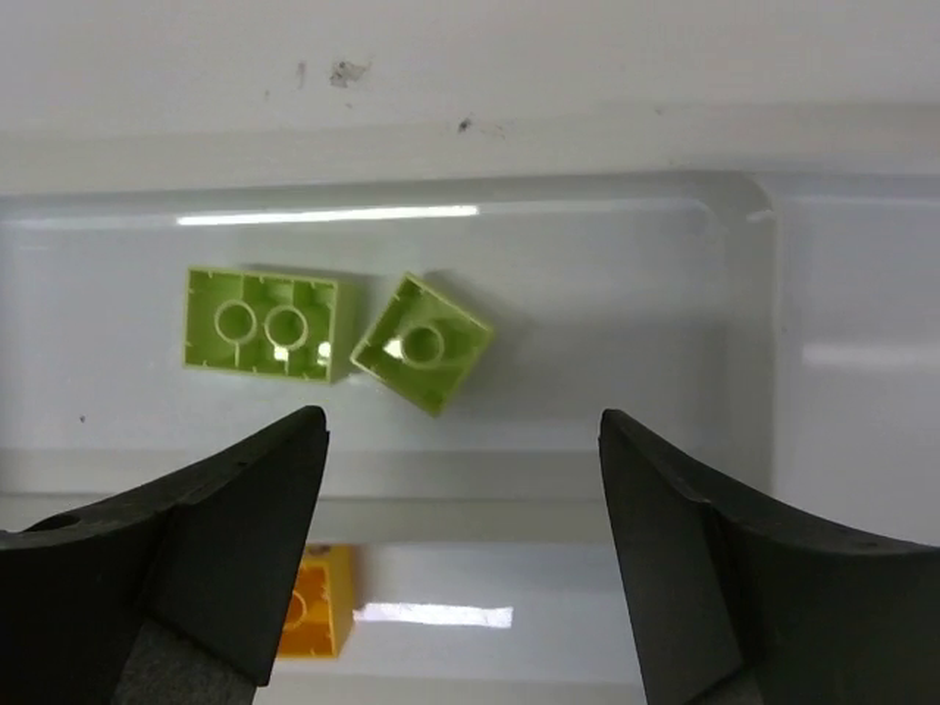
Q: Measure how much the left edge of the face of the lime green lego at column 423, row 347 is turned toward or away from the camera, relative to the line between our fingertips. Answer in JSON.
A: {"direction": "away", "degrees": 5}
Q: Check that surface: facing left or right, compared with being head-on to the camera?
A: Left.
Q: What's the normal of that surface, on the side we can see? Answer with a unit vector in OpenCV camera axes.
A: [-0.12, 0.01, -0.99]
